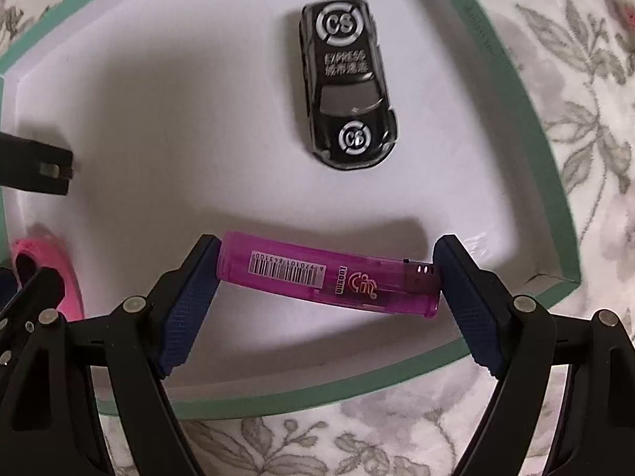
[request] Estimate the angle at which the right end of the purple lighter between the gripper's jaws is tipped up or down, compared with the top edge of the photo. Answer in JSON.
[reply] {"direction": "down", "degrees": 10}
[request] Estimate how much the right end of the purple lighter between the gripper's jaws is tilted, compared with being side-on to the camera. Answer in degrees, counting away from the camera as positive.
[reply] -2
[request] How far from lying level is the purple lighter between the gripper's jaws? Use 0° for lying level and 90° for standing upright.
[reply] 2 deg.
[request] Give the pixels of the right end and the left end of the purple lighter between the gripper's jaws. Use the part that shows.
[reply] [441, 292] and [218, 253]
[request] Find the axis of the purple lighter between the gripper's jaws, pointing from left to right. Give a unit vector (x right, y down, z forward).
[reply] (0.98, 0.18, -0.08)
